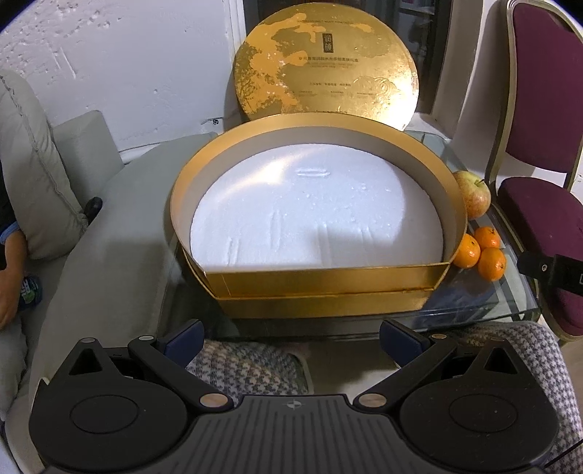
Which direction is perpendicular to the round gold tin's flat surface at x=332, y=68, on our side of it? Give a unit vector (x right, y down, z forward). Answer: (-0.05, 0.21, -0.98)
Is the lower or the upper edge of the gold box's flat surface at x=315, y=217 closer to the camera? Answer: The lower edge
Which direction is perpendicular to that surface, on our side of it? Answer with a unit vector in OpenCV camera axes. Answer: (-0.03, -0.65, -0.76)
